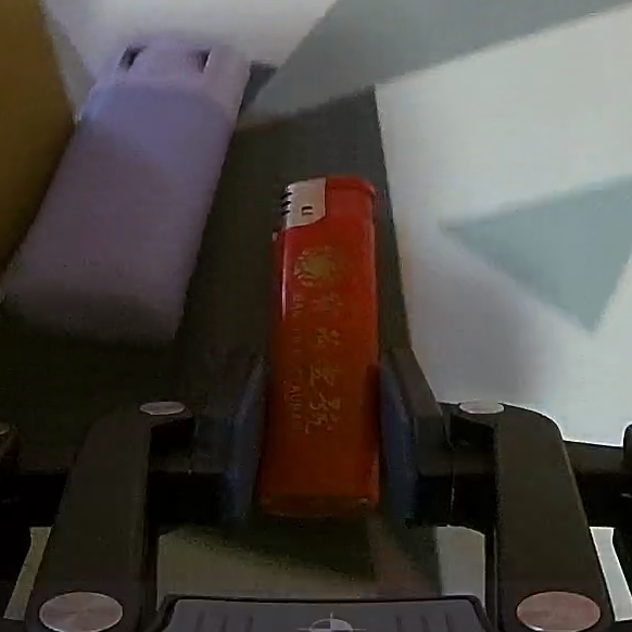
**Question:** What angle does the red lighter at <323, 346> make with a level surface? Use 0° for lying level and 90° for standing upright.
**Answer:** 5°

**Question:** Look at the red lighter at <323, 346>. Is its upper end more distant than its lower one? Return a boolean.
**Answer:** true

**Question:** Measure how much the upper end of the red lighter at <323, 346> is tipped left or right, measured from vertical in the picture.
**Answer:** right by 1°

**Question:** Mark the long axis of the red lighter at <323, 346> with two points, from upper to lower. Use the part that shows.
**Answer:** <325, 176> and <320, 517>

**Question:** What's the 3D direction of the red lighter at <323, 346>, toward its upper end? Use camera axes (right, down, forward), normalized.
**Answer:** (0.02, -0.88, 0.48)

